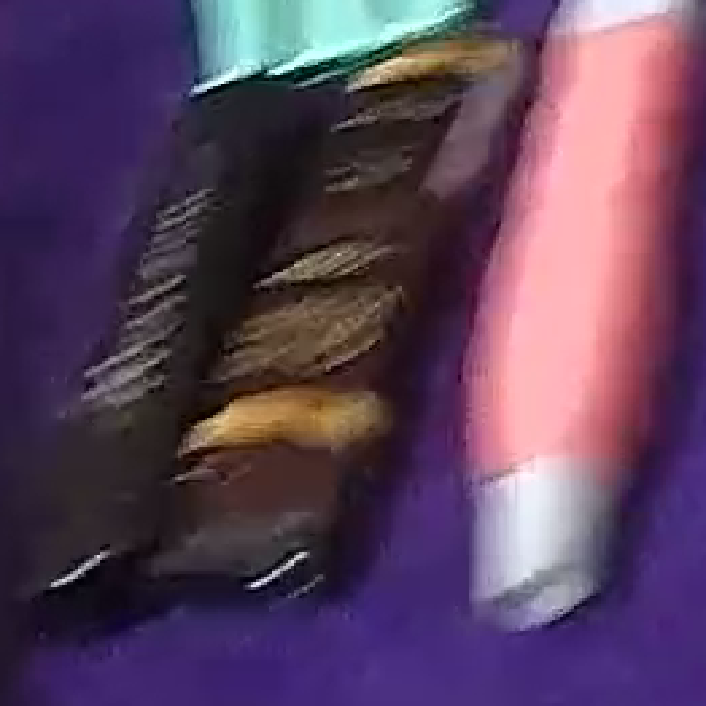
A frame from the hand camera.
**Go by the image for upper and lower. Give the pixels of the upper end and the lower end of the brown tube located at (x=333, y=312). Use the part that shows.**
(x=452, y=13) and (x=240, y=619)

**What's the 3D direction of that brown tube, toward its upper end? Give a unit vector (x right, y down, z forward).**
[0.26, -0.77, 0.59]

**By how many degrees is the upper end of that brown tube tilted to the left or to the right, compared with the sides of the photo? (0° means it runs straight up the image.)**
19° right

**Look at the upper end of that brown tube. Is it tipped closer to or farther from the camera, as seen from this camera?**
farther

